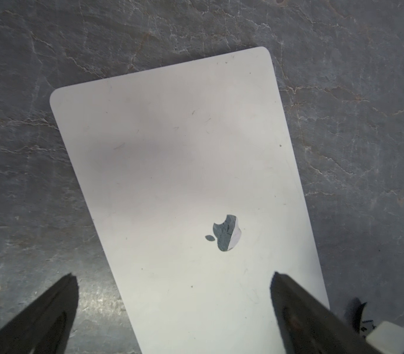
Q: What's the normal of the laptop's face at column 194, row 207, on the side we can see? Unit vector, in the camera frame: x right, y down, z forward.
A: x=0.49, y=-0.03, z=-0.87
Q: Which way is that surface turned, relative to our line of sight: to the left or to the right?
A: Right.
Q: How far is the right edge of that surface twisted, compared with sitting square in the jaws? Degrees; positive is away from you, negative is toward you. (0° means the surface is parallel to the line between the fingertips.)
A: 20
